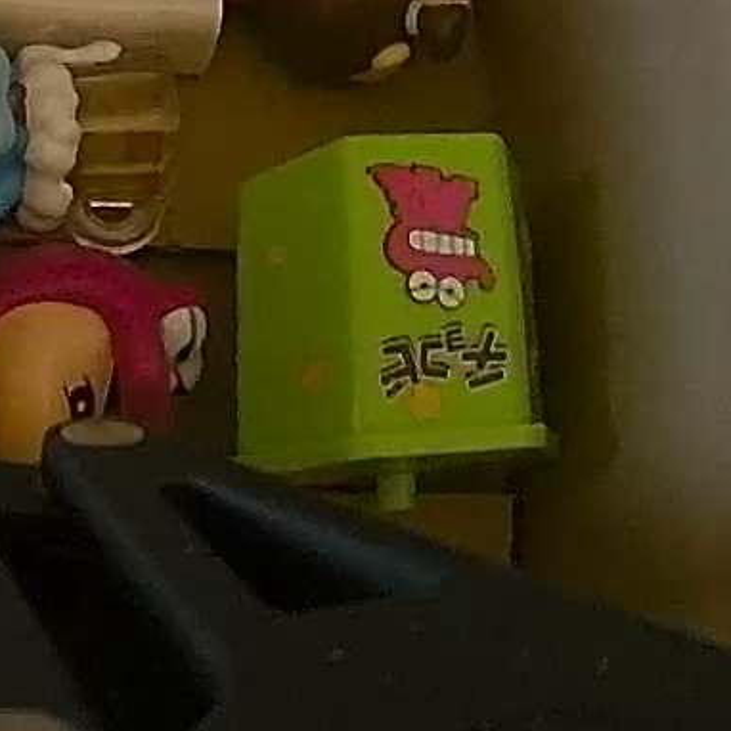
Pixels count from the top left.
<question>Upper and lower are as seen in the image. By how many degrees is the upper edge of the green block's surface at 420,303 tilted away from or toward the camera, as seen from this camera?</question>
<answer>away by 15°</answer>
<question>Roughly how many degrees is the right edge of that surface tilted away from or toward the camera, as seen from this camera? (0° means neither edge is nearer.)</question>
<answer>away by 21°</answer>
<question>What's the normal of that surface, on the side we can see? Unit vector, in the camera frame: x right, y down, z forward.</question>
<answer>x=0.32, y=-0.20, z=-0.93</answer>
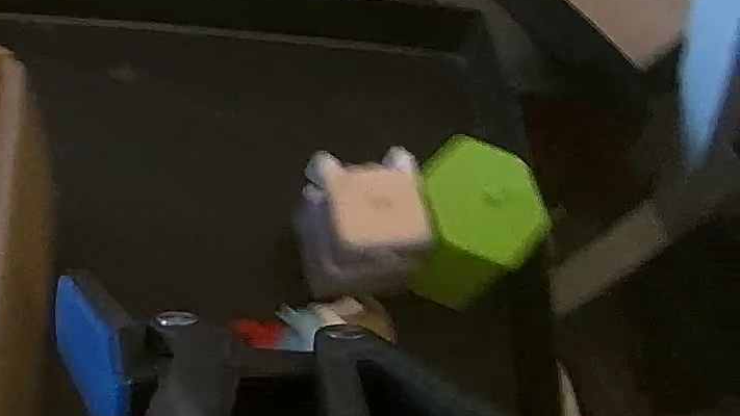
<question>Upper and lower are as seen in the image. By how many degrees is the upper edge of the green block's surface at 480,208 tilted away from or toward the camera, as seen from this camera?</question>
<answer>away by 32°</answer>
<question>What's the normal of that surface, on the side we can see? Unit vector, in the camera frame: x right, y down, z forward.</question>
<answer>x=0.27, y=-0.49, z=-0.83</answer>
